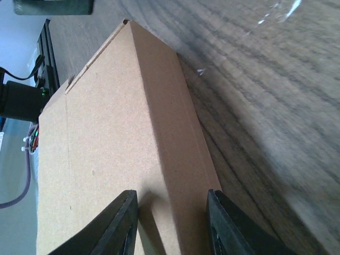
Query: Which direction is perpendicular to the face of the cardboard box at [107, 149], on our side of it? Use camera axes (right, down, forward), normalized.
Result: (-0.67, -0.17, -0.73)
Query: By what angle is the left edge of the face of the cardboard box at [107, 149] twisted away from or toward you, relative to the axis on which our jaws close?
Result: 41 deg away from me
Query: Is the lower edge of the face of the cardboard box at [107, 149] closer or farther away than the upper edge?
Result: closer
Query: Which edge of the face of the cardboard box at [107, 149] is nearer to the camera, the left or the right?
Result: the right edge
